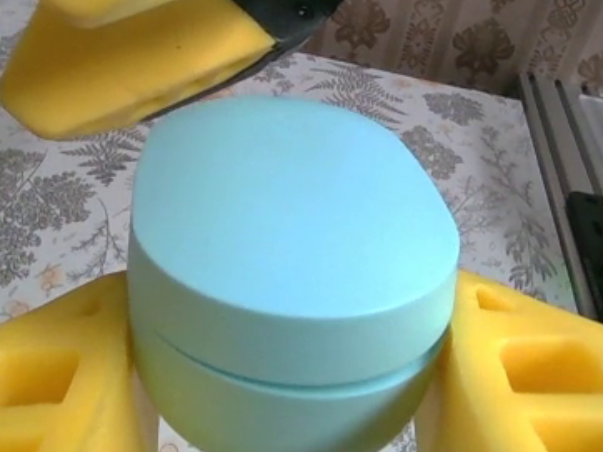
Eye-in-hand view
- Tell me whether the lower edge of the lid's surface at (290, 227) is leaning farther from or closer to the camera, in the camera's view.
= Closer.
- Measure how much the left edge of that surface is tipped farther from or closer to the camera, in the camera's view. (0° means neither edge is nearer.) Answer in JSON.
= {"direction": "closer", "degrees": 7}
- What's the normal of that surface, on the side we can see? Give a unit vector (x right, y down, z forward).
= [0.09, -0.73, -0.68]
